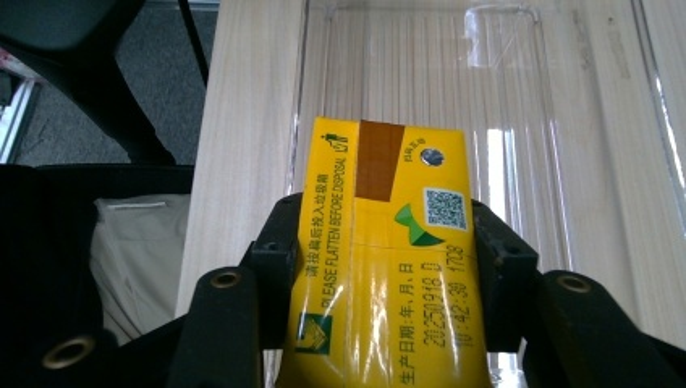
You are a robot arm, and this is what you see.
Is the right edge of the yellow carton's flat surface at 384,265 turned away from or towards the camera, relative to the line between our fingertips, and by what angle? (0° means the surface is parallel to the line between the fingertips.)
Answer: towards by 1 deg
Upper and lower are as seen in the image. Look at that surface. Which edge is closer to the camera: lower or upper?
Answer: lower
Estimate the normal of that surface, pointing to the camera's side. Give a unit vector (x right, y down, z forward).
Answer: [-0.01, -0.41, -0.91]
